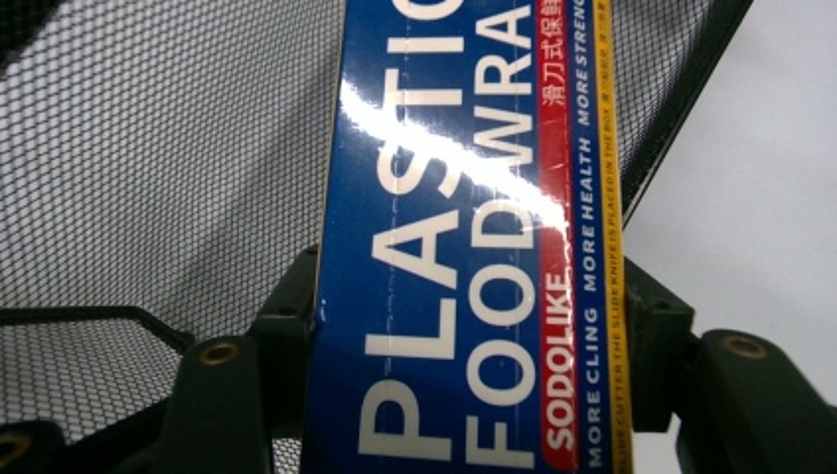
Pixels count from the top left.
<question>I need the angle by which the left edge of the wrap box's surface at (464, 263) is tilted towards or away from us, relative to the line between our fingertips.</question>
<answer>8 degrees away</answer>
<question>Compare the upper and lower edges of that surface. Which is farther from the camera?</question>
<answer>upper</answer>
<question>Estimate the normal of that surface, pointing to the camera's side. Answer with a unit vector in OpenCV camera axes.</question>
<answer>x=-0.14, y=-0.25, z=-0.96</answer>
